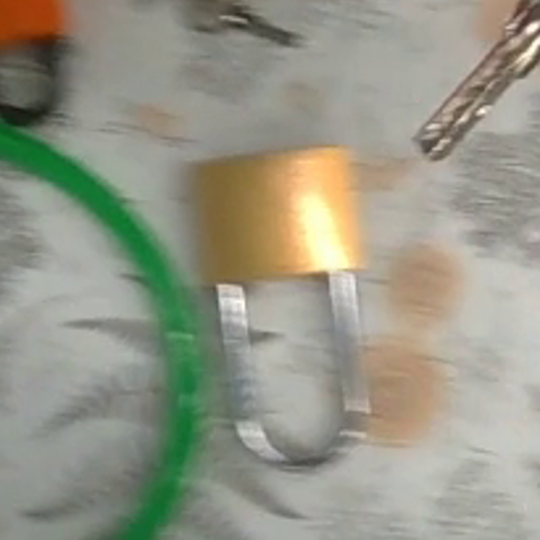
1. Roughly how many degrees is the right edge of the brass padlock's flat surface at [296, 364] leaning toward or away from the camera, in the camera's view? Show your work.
Normal (right, down, forward): [-0.05, -0.02, -1.00]
Result: 1 deg toward
